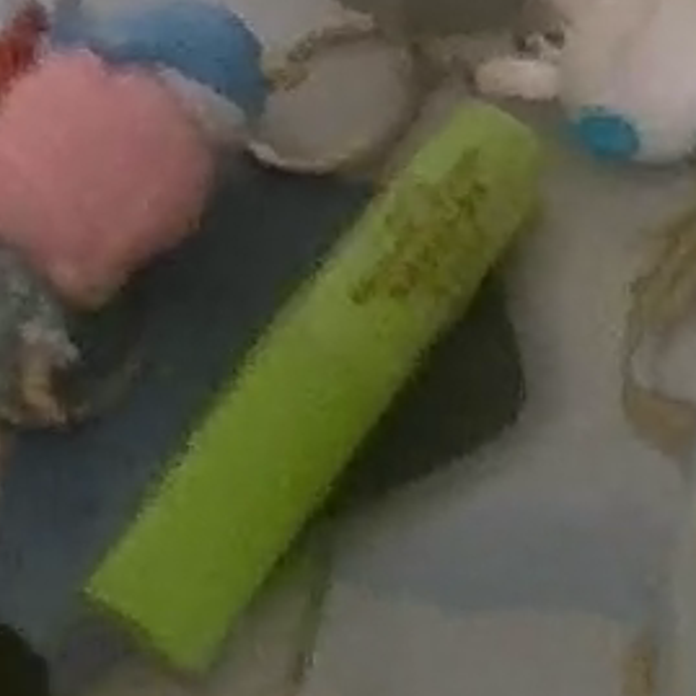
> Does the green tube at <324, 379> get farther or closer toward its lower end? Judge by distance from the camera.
Closer
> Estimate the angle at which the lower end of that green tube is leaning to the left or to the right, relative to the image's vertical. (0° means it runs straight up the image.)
Left by 36 deg
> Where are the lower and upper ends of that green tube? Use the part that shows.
<138, 642> and <518, 122>
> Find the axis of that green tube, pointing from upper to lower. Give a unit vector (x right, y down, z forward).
(-0.56, 0.74, -0.37)
